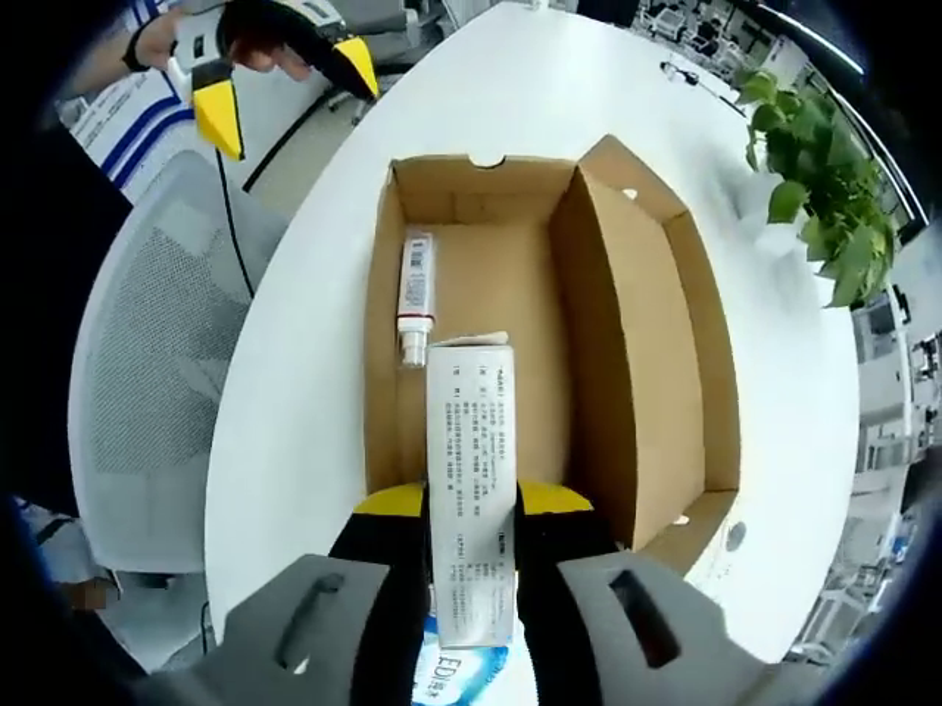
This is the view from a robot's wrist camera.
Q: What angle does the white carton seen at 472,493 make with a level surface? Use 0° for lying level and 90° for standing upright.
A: 3 deg
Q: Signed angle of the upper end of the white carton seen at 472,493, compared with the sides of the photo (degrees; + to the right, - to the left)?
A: -1
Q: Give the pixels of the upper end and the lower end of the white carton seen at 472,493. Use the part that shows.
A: 470,333 and 475,649
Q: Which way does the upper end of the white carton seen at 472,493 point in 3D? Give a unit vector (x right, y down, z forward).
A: (-0.01, -0.98, 0.18)
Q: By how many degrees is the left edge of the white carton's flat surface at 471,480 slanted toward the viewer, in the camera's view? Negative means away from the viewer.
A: 3
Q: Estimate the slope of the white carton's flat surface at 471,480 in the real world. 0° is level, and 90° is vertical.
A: 4 deg
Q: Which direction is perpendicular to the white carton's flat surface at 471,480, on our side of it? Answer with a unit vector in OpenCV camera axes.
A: (0.06, -0.18, -0.98)
